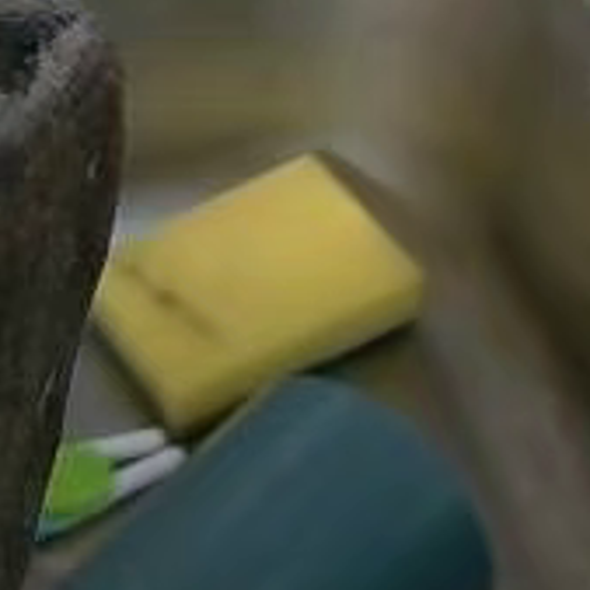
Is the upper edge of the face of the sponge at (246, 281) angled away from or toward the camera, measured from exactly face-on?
away
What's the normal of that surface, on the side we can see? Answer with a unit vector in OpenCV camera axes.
[-0.01, -0.65, -0.76]
